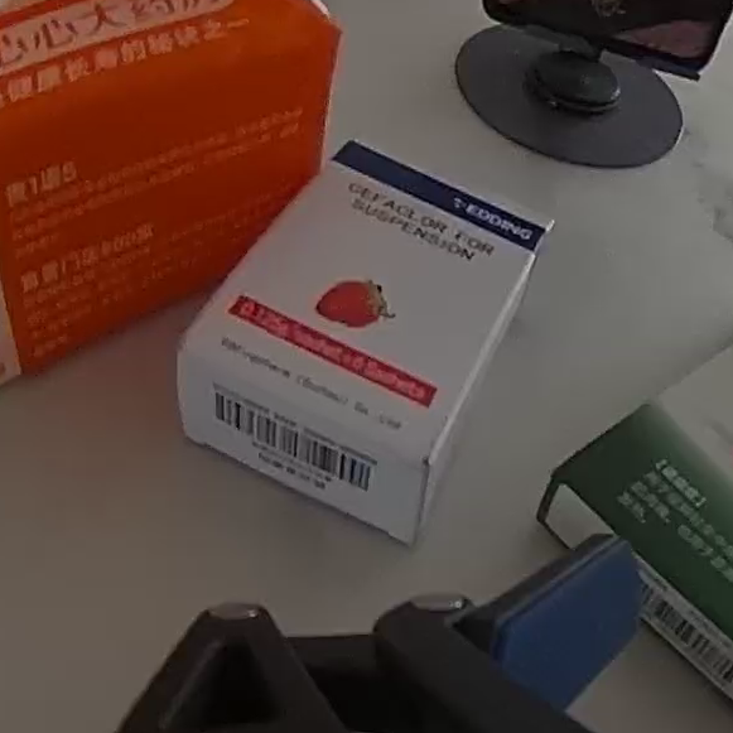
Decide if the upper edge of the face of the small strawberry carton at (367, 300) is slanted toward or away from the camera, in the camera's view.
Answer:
Away from the camera.
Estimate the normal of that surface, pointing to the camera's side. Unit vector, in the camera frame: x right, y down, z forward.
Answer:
[0.10, -0.65, -0.76]
